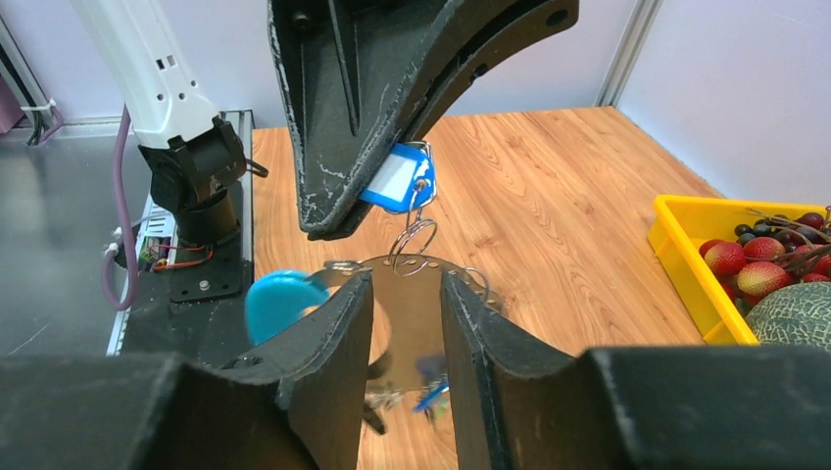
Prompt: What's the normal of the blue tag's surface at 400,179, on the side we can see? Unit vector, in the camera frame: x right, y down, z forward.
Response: x=-0.30, y=-0.15, z=-0.94

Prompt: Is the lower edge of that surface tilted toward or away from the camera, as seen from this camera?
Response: Toward

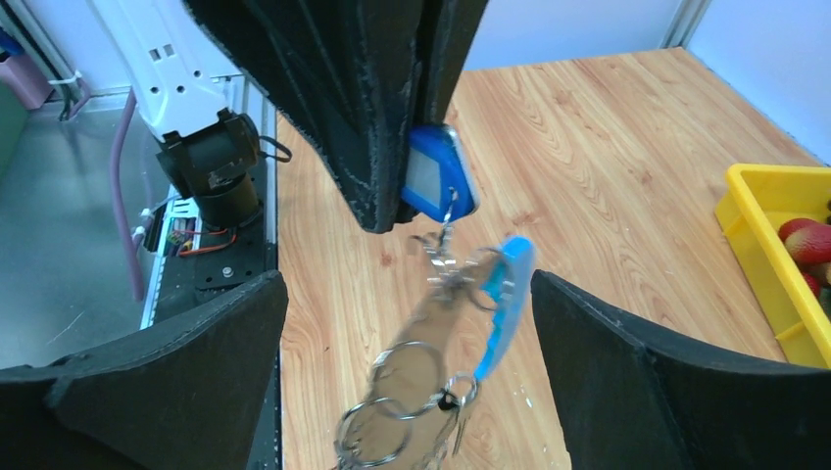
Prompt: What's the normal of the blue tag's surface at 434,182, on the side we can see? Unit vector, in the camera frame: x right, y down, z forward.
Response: x=-0.71, y=0.48, z=-0.52

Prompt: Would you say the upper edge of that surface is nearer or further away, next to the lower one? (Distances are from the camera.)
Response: Nearer

